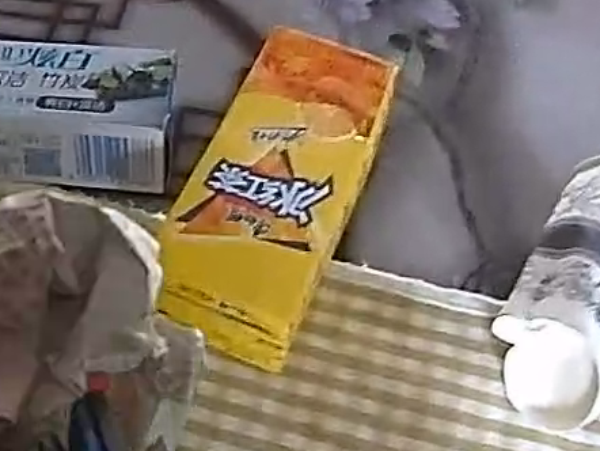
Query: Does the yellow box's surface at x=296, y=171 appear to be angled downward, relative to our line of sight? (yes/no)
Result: no
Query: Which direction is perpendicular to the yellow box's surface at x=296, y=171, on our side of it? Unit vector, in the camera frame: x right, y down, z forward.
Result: [0.14, -0.61, -0.78]
